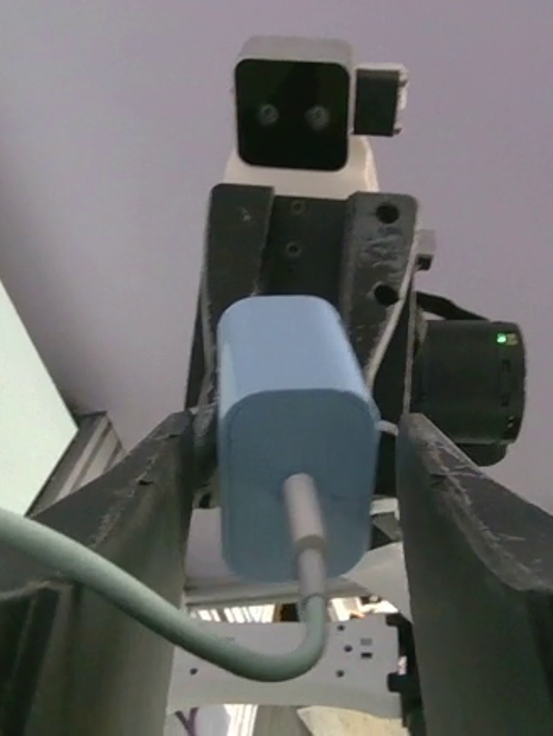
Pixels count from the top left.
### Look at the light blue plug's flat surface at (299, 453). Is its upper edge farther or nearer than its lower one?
nearer

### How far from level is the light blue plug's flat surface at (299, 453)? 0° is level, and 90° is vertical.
79 degrees

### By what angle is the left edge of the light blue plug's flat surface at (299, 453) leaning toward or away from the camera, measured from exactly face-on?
2 degrees toward the camera

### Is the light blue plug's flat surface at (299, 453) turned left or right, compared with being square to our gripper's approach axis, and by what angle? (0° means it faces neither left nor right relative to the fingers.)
2 degrees right

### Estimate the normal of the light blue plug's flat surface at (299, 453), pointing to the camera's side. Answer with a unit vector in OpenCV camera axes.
x=0.00, y=0.35, z=-0.94

